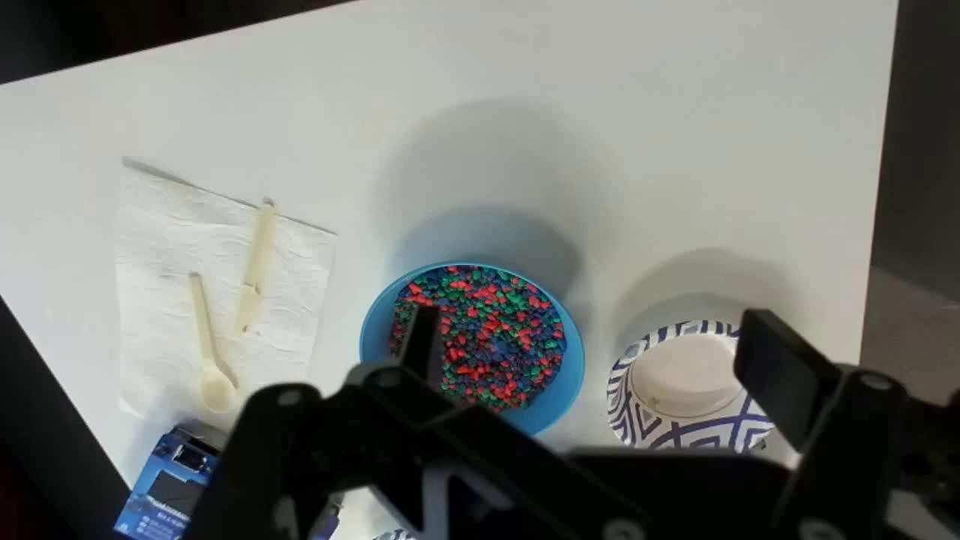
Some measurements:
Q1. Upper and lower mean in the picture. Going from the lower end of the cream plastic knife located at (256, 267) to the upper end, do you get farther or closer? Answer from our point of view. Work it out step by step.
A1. Ends: upper (270, 201); lower (242, 333)
Axis, lower to upper (right, down, forward): x=0.35, y=-0.83, z=-0.44
Result: Closer

